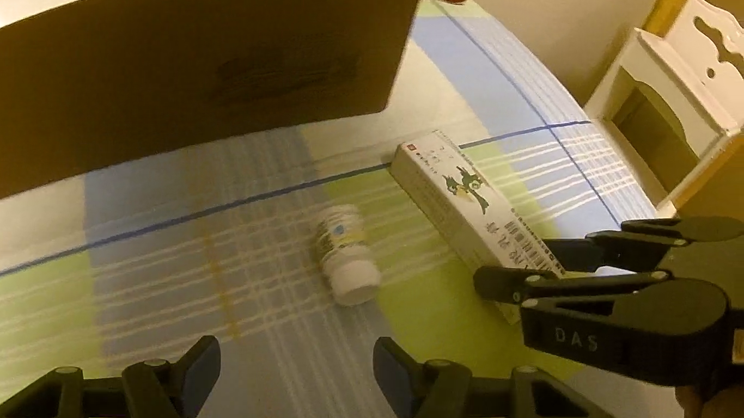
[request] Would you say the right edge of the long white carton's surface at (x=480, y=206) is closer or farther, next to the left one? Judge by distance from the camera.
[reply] Farther.
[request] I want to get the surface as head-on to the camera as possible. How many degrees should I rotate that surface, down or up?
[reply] Turn it down by 38 degrees.
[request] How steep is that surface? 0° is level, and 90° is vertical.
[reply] 5 degrees.
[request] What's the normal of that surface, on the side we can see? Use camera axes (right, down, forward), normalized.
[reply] (0.14, -0.58, -0.80)
